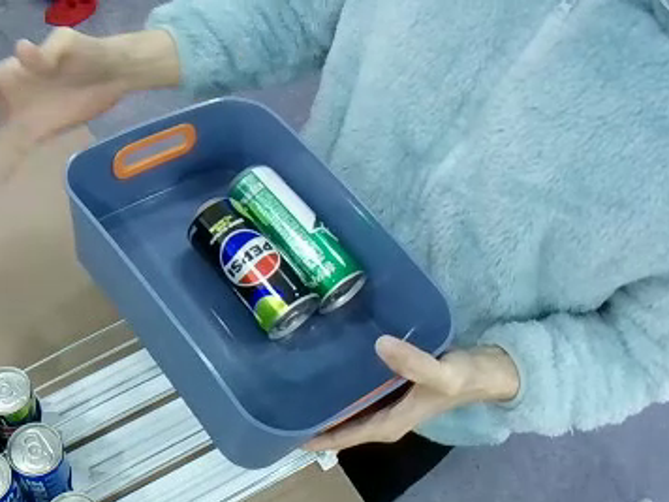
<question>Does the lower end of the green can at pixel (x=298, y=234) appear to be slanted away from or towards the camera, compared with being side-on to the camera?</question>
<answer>towards the camera</answer>
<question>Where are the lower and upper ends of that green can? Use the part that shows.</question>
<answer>(x=354, y=296) and (x=239, y=173)</answer>
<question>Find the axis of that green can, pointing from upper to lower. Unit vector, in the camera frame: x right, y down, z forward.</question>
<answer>(0.65, 0.71, -0.27)</answer>
